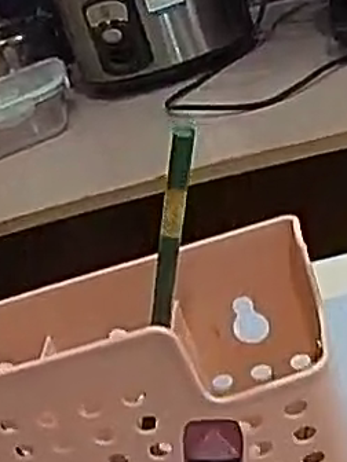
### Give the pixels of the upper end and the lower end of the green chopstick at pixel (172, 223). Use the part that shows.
(184, 122) and (160, 325)

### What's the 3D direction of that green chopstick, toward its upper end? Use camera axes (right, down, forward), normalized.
(0.10, -0.83, -0.54)

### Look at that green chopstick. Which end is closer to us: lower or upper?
upper

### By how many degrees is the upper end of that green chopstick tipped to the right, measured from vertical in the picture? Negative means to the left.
7

